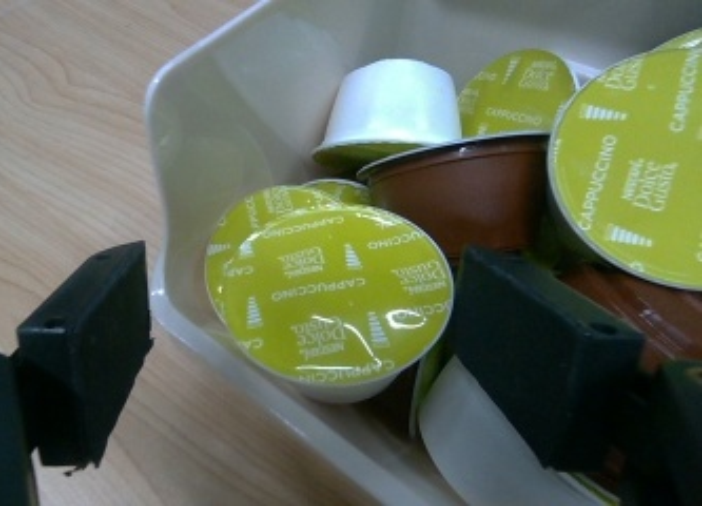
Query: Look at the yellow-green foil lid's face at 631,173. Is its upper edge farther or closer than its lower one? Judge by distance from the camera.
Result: Farther.
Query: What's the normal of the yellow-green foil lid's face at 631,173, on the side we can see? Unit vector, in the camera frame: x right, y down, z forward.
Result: (-0.07, -0.19, -0.98)
